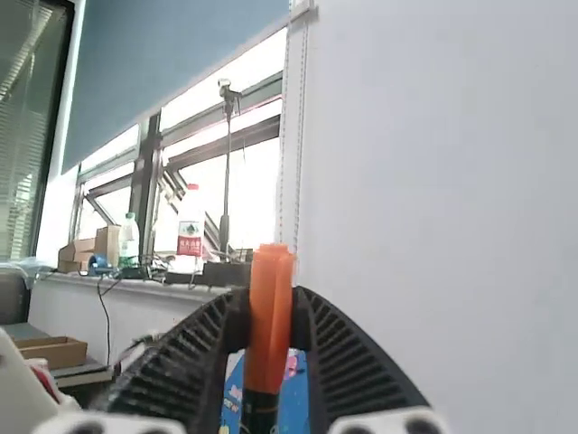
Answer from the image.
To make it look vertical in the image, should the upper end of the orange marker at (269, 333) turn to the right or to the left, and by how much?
Turn it to the left by 5°
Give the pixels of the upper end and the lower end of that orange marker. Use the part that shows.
(277, 244) and (259, 433)
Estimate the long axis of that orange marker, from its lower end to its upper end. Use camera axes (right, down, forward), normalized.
x=0.09, y=-1.00, z=-0.01
